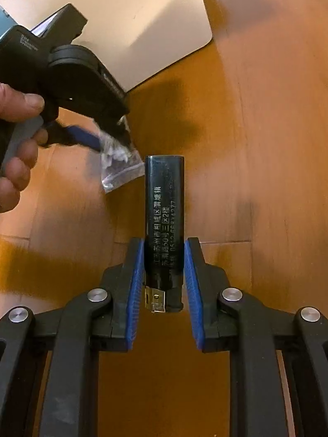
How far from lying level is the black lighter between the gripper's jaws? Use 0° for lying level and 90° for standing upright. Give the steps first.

Ends: upper <167, 154>; lower <162, 312>
Axis, lower to upper (right, down, forward): [0.03, -1.00, -0.07]
Up: [-0.34, -0.31, -0.89]
Result: 21°.

